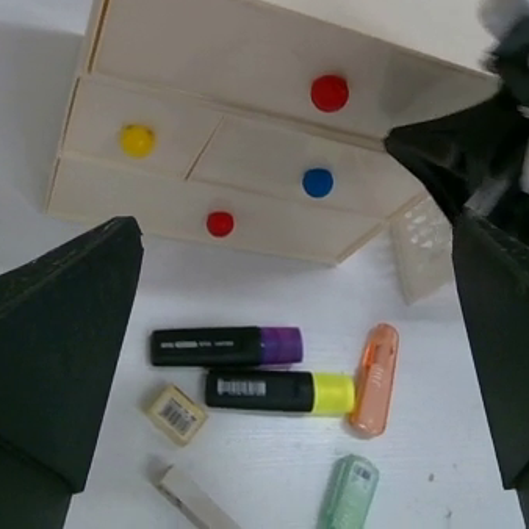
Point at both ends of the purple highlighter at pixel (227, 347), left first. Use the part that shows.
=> (150, 348) and (302, 346)
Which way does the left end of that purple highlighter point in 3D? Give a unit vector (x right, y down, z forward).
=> (-0.94, -0.04, -0.33)
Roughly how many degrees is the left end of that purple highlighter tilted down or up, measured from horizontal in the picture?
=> down by 1°
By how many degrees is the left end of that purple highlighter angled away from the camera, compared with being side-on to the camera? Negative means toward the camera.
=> -17
